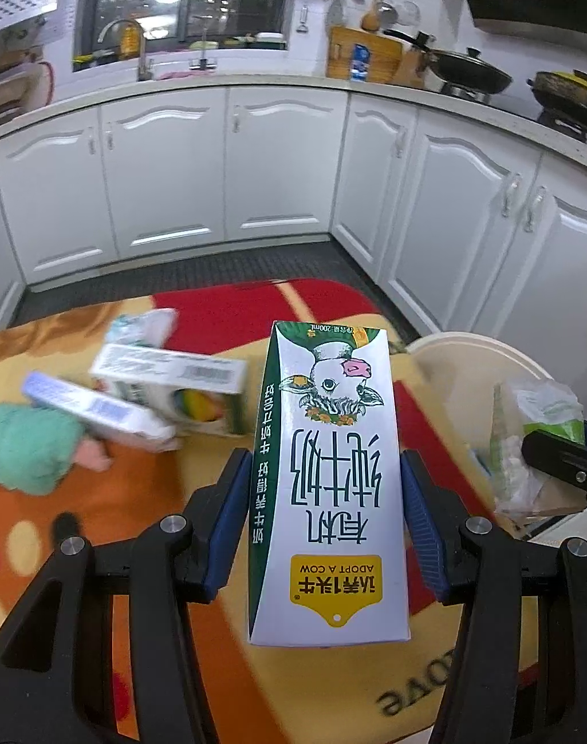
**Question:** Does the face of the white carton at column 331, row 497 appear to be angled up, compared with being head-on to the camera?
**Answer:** Yes

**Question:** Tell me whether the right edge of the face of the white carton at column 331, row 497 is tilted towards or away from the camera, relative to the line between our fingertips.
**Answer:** Away

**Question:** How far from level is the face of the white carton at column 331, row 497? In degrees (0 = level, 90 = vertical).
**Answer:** 10°

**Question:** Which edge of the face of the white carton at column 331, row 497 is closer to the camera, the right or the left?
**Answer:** Left

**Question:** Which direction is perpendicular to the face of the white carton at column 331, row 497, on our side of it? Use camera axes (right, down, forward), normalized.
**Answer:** [0.08, -0.54, -0.84]

